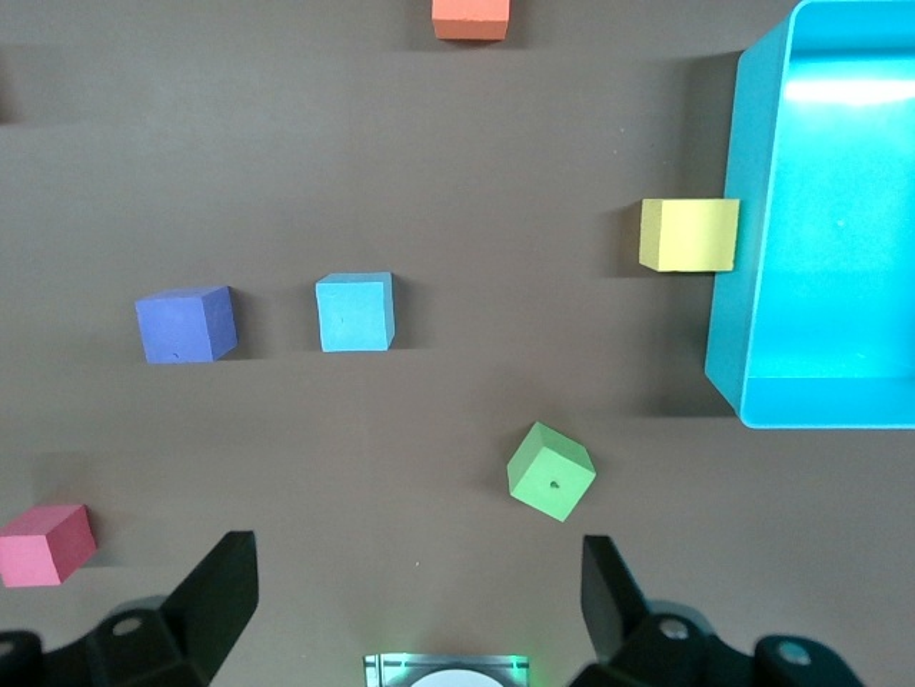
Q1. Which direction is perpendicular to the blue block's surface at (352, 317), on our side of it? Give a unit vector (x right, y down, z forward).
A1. x=-0.02, y=0.23, z=-0.97

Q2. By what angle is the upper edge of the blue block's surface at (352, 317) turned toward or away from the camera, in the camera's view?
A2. Toward by 11°

